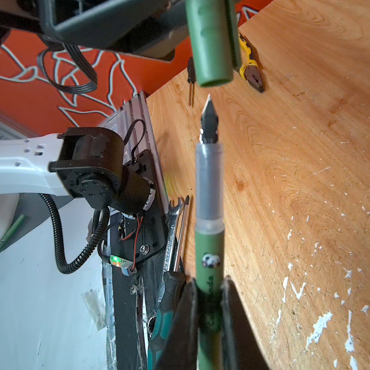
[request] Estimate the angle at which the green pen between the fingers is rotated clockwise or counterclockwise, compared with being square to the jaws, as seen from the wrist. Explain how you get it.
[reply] Ends: upper (209, 94); lower (209, 369)
Axis, lower to upper (right, down, forward): (-0.02, -0.98, -0.20)
Fingers: (0.09, -0.52, 0.85)
Result: 0 degrees
